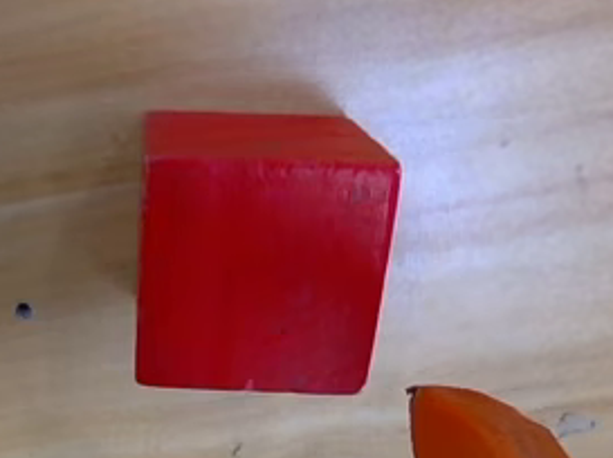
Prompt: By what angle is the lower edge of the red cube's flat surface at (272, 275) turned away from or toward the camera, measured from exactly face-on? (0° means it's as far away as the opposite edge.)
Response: 20° away from the camera

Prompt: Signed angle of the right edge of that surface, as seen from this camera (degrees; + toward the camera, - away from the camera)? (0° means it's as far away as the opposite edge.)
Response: -7

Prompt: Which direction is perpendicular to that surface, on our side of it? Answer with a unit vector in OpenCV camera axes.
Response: [0.15, 0.29, -0.95]

